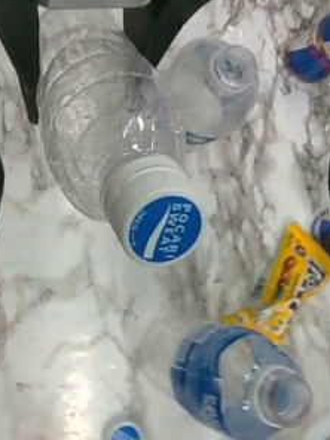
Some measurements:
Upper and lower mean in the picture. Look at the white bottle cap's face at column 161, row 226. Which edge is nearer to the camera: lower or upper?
upper
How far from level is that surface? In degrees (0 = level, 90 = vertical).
45 degrees
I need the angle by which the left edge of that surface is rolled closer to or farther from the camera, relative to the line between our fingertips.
19 degrees closer
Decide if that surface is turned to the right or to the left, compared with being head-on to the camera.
right
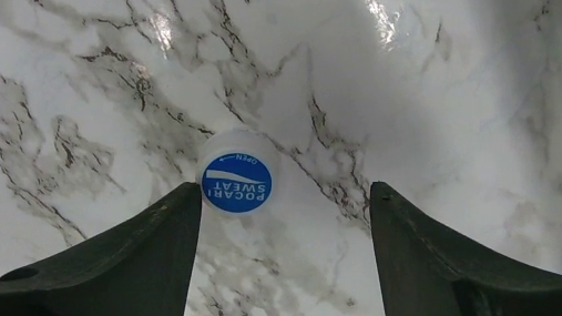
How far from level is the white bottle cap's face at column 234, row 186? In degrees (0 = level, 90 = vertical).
3 degrees
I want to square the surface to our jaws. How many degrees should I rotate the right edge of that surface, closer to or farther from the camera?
turn it 6 degrees closer to the camera
